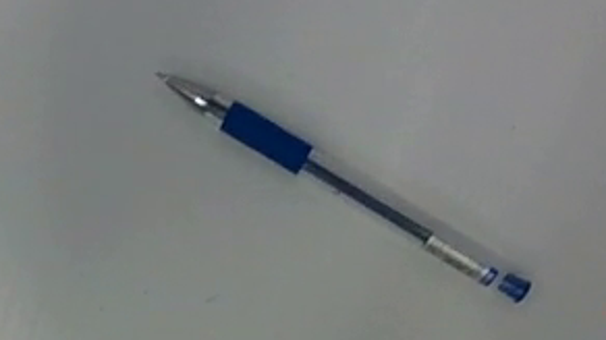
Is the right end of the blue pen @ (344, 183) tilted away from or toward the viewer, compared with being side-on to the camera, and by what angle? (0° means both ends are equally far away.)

Away by 5 degrees

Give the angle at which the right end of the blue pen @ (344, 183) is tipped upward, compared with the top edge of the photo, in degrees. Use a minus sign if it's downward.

-31

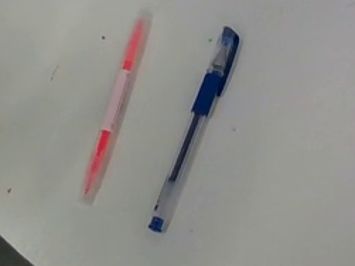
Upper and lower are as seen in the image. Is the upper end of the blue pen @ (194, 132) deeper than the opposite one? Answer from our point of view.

Yep

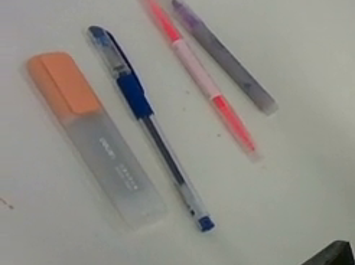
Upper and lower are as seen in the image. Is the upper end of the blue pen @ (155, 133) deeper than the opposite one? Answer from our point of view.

Yep

